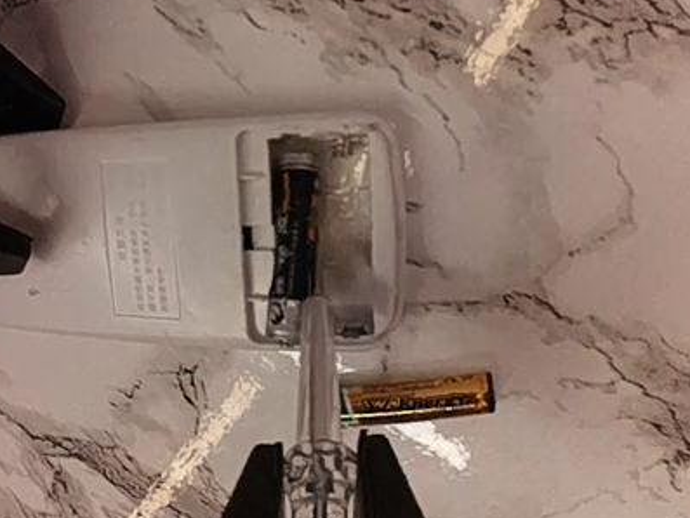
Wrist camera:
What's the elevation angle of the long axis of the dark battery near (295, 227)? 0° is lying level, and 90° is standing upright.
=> 15 degrees
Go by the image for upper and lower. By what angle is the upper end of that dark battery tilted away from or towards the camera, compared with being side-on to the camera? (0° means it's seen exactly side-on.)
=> 5 degrees away from the camera
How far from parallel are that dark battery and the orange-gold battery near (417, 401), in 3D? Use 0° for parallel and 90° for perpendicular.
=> 83 degrees
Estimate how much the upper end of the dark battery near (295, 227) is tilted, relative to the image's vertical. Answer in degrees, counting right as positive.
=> 0
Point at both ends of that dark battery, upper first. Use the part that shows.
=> (294, 151) and (295, 303)
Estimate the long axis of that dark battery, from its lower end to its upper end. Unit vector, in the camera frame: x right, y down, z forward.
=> x=-0.02, y=-1.00, z=0.04
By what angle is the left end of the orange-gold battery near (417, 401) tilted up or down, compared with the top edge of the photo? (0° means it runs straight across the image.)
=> 7 degrees down
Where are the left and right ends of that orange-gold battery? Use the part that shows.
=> (340, 409) and (494, 391)
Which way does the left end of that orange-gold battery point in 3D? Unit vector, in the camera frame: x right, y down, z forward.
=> x=-0.97, y=0.14, z=0.20
